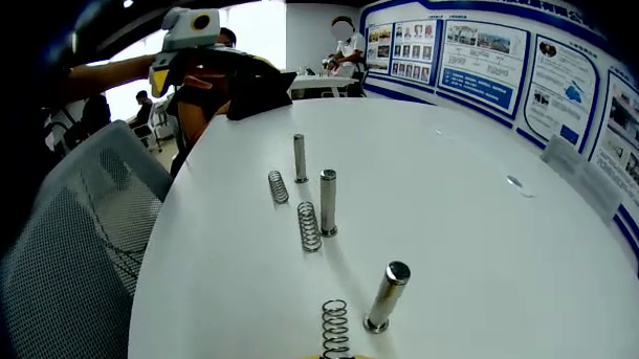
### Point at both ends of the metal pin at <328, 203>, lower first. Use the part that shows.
<328, 236> and <328, 170>

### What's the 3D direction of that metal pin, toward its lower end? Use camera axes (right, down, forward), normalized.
[0.03, 0.86, 0.51]

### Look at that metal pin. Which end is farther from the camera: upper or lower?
The lower end.

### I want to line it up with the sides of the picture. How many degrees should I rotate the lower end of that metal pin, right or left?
0°.

